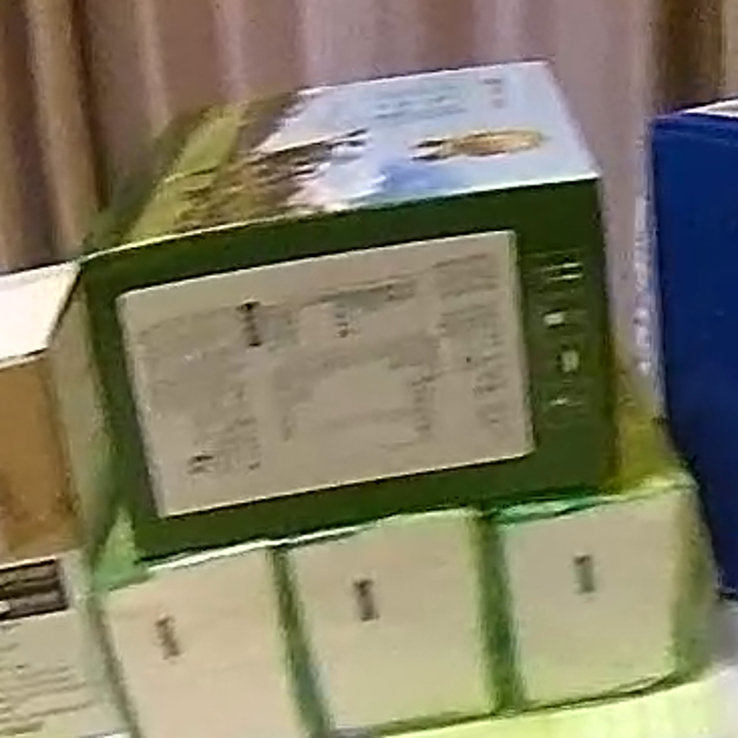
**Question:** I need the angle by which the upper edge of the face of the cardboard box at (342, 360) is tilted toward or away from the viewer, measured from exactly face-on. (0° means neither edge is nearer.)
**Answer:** Toward by 19°.

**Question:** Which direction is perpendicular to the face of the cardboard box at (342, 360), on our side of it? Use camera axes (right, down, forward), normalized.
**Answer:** [-0.02, 0.33, -0.94]

